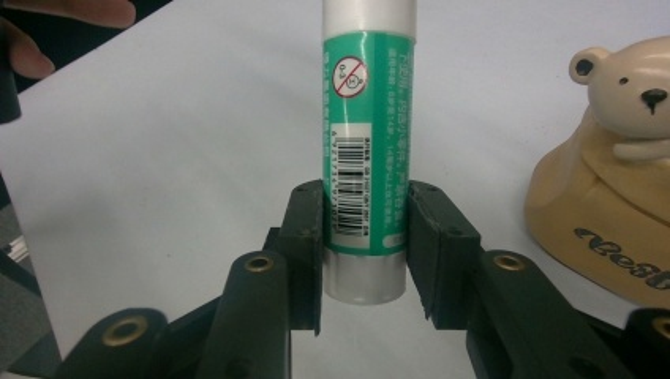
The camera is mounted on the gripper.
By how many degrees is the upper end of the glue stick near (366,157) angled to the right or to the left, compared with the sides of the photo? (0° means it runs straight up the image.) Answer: 1 deg right
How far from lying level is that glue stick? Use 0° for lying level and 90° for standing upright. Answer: 39 deg
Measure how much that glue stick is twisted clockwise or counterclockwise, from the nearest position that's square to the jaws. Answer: 0 deg
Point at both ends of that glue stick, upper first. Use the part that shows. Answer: (369,0) and (364,304)
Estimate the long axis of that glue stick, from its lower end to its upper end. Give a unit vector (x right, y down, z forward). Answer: x=0.00, y=-0.99, z=-0.14
